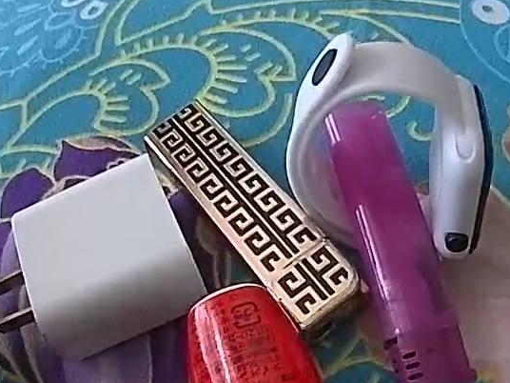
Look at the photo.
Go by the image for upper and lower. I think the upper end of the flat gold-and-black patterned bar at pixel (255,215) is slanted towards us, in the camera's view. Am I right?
No.
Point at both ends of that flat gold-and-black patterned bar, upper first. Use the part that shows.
(168,115) and (341,316)
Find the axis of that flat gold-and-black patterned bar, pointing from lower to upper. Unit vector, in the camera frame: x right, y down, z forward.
(-0.56, -0.63, 0.53)
